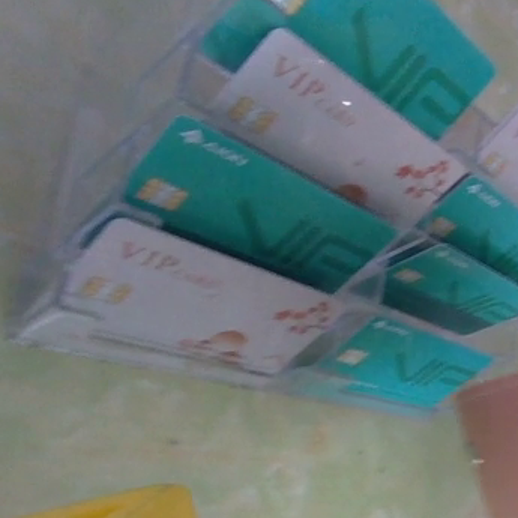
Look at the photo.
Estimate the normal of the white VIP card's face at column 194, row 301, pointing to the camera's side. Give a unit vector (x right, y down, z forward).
(0.15, 0.70, -0.69)
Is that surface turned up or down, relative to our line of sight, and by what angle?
down by 49 degrees
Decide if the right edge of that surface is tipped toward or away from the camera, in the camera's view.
away
